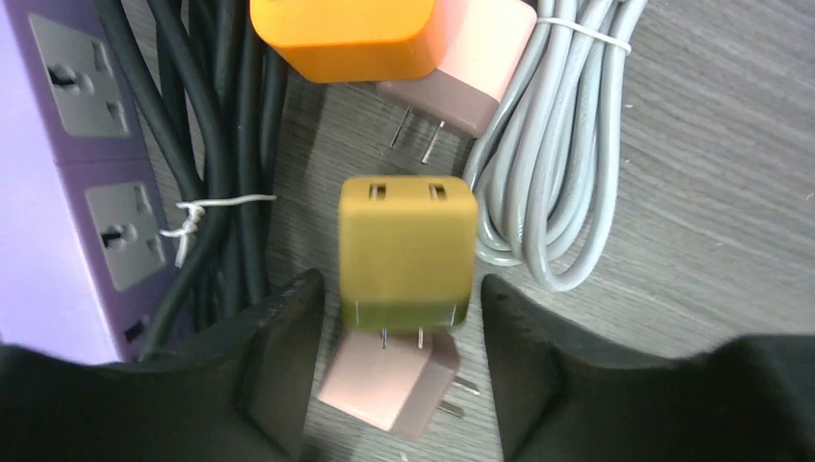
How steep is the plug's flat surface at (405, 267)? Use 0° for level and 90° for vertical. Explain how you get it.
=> Normal (right, down, forward): x=0.07, y=0.33, z=-0.94
Up: x=0.05, y=0.20, z=-0.98
Result: 8°.
